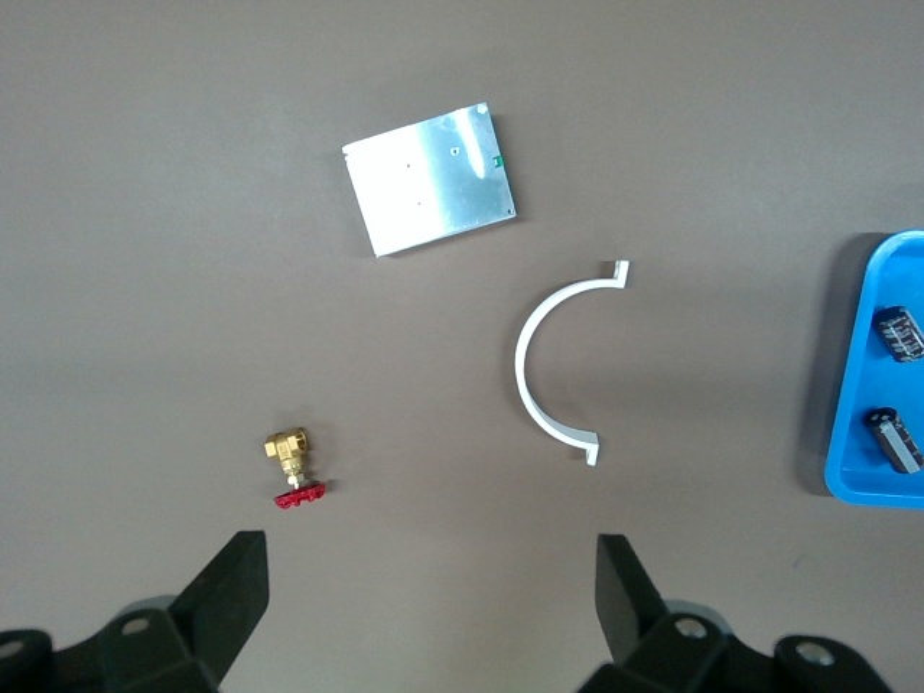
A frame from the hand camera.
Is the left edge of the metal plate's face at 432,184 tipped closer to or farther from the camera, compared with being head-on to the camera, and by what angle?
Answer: Farther from the camera by 5°.
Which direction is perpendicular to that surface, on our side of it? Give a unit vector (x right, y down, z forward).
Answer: x=-0.03, y=0.21, z=-0.98
